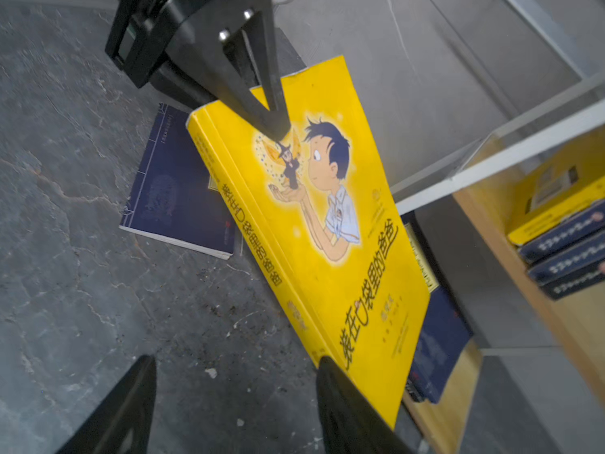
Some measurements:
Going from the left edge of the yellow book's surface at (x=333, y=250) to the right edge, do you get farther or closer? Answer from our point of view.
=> Farther.
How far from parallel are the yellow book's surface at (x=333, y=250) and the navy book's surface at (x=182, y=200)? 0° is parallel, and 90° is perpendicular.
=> 18 degrees.
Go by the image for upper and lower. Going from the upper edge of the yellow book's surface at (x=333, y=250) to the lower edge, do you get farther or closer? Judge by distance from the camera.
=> Closer.
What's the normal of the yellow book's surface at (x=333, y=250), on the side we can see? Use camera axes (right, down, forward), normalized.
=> (0.74, -0.17, -0.65)
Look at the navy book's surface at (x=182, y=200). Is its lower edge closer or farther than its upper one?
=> Closer.
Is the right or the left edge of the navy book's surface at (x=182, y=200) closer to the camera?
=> Left.
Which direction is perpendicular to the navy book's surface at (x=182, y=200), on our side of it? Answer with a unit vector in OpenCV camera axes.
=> (0.56, -0.42, -0.71)
